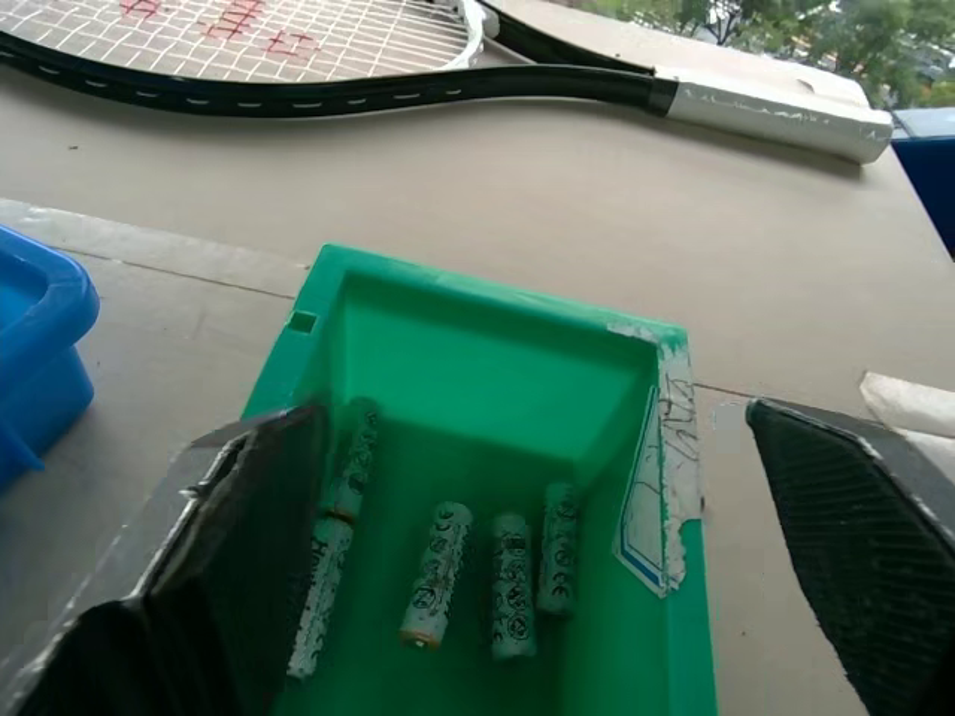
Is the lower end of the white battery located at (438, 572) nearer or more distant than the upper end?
Nearer
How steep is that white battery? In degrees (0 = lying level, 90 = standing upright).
6 deg
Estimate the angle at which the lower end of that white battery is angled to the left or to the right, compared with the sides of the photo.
Left by 15 deg
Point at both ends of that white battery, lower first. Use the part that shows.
(418, 646) and (457, 503)
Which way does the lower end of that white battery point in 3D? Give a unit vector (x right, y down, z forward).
x=-0.21, y=0.67, z=-0.71
